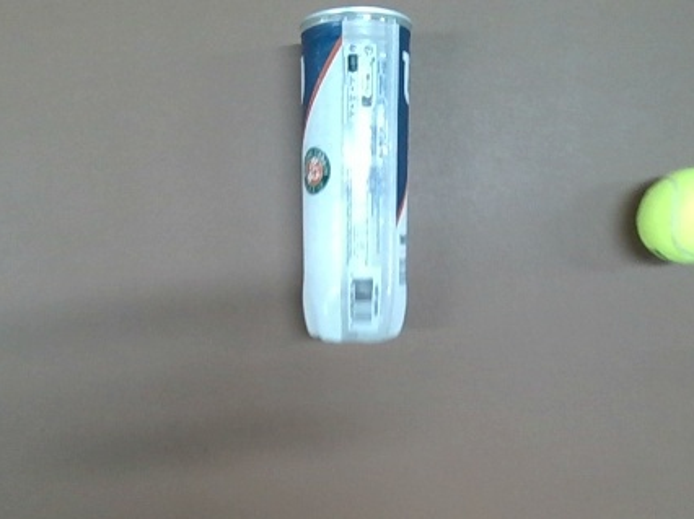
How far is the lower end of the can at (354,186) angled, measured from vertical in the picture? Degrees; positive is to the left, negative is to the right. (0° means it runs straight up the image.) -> 1
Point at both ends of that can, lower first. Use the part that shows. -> (351,342) and (356,7)
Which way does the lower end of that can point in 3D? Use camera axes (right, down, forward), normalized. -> x=-0.01, y=0.99, z=0.10
